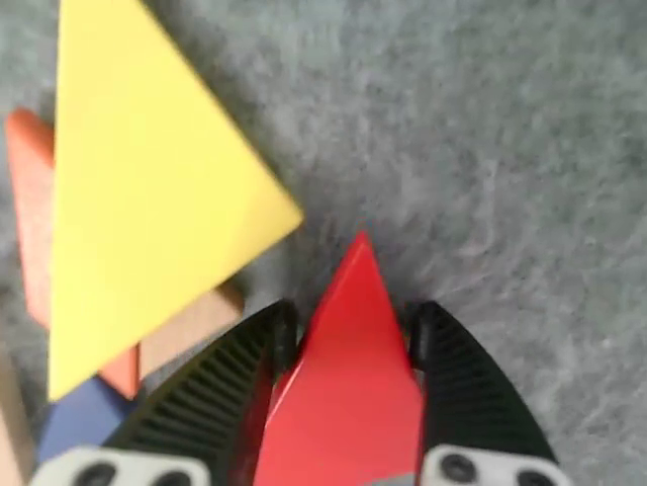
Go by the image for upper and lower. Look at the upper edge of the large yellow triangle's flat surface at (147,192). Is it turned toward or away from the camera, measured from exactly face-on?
Toward
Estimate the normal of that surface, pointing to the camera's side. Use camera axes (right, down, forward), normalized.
x=0.13, y=0.31, z=-0.94
